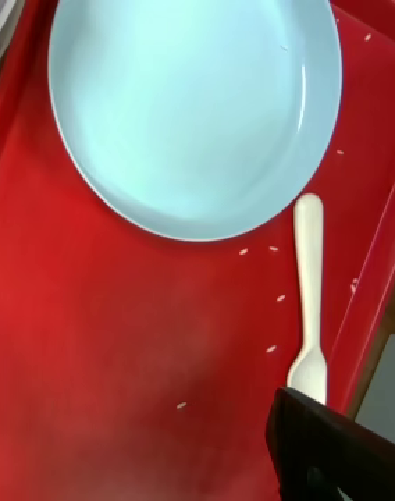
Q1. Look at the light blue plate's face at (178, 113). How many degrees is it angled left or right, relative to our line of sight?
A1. 29° right

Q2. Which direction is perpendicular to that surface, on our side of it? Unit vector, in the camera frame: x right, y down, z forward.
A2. x=0.52, y=0.11, z=-0.85

